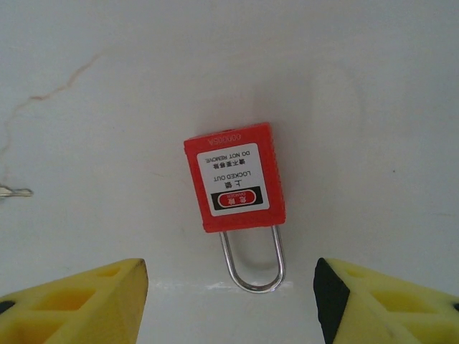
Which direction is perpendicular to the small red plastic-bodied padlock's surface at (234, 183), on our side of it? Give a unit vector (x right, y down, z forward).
[-0.16, 0.24, -0.96]
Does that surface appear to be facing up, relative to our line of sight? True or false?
false
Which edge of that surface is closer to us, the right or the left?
right
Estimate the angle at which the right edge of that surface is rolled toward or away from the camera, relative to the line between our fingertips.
9° toward
